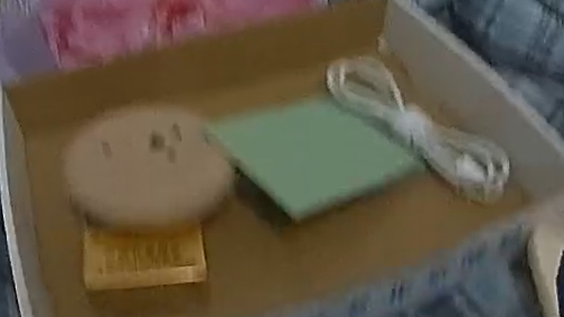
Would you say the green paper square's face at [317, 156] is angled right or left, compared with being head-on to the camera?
Right
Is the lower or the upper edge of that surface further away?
The upper edge
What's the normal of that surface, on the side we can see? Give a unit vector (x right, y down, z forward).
[0.24, -0.77, -0.59]
